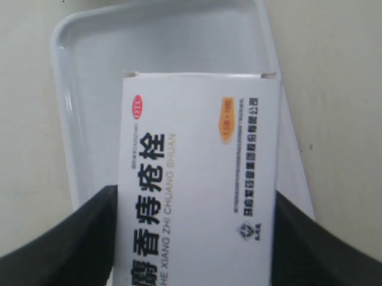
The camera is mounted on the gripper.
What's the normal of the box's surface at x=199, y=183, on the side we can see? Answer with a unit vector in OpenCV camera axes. (-0.20, -0.02, -0.98)
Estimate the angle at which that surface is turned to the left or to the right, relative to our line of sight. 10 degrees to the left
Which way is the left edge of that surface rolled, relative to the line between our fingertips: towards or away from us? Away from us
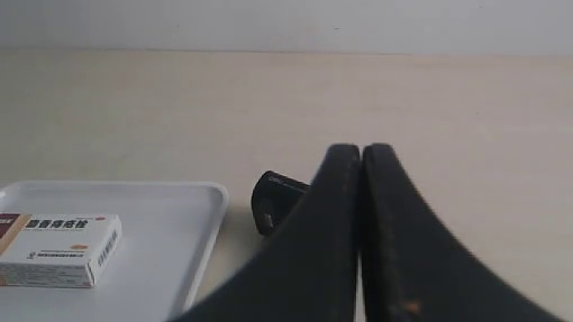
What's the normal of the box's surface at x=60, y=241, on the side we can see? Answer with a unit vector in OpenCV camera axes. (-0.11, -0.76, -0.64)
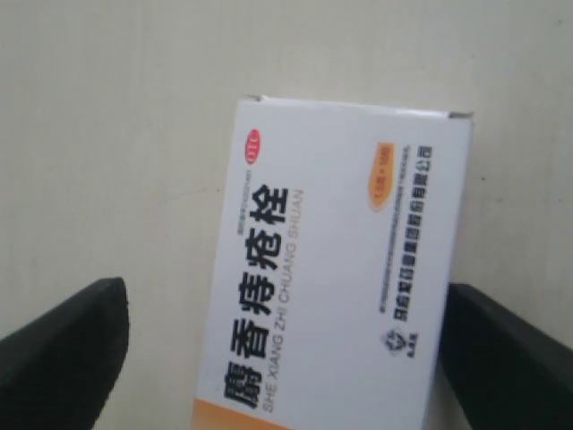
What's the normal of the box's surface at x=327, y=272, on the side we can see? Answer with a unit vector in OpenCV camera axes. (-0.30, -0.01, -0.95)
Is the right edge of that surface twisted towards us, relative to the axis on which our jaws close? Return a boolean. True
